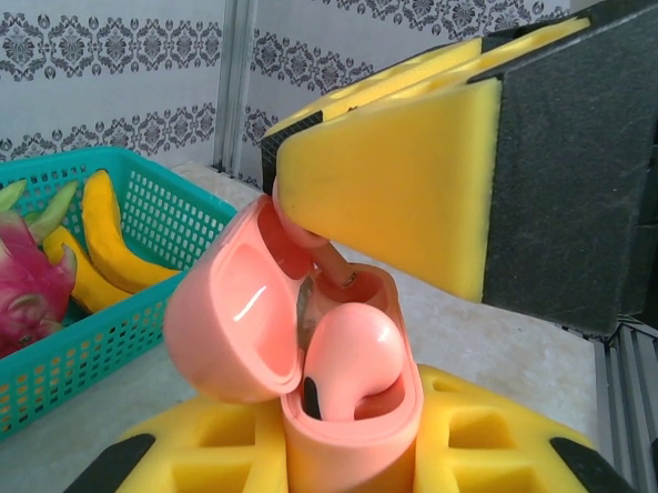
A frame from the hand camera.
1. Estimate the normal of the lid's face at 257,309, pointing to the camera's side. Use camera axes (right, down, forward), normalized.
(0.86, -0.46, -0.23)
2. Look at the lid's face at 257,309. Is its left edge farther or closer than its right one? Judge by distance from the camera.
closer
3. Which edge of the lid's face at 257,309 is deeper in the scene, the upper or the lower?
the upper edge
